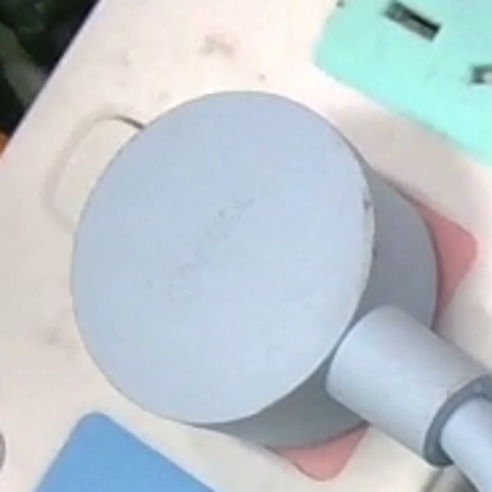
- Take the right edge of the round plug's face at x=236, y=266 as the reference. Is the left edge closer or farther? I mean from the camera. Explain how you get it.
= Normal (right, down, forward): [-0.49, -0.30, -0.82]
Result: farther
